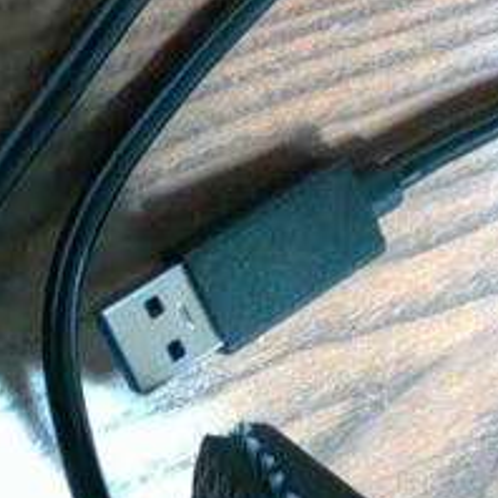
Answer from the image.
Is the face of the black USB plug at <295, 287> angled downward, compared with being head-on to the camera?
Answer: Yes
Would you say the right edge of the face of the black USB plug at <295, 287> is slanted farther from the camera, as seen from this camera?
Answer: Yes
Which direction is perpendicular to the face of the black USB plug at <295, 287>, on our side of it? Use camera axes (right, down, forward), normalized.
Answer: x=0.47, y=0.11, z=-0.88
